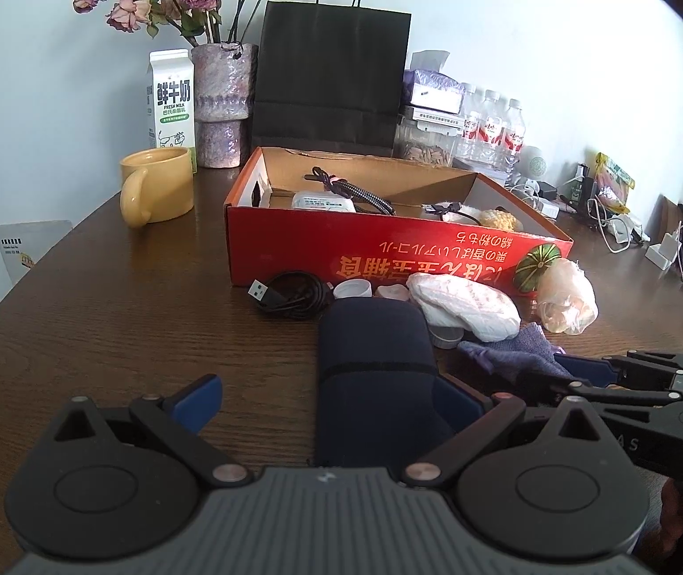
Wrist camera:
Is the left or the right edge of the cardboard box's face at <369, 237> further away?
right
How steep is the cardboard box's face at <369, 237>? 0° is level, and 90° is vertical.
88°
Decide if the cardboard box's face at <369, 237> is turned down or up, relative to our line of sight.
down
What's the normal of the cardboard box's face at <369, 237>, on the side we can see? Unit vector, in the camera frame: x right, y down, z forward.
[0.11, 0.61, -0.78]
